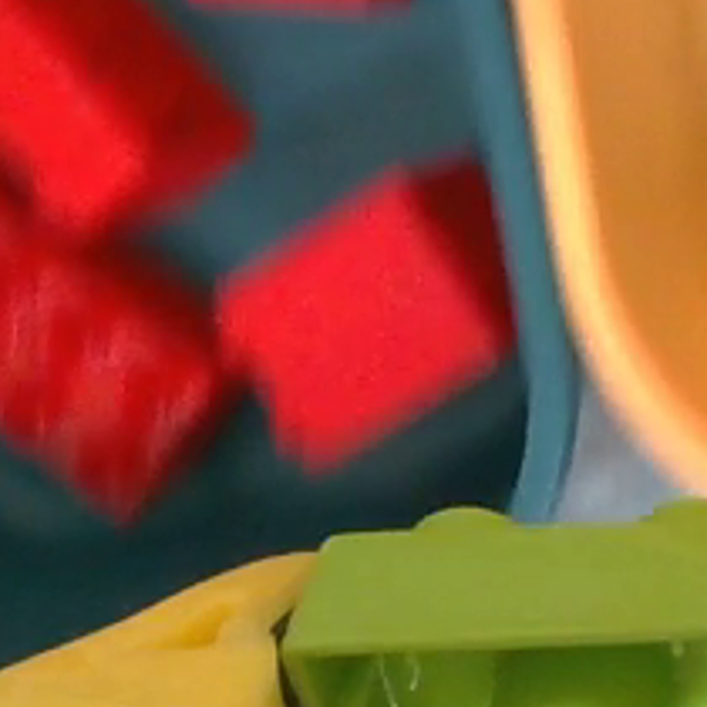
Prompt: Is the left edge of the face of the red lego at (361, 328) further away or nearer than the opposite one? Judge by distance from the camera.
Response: further away

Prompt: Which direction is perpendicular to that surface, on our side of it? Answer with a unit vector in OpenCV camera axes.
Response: (-0.43, 0.25, -0.87)

